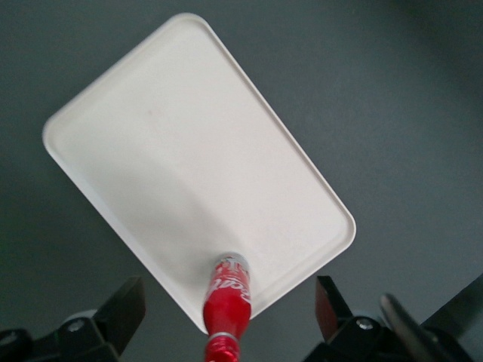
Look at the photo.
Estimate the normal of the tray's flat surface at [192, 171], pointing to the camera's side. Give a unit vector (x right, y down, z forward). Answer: x=0.03, y=0.09, z=-1.00
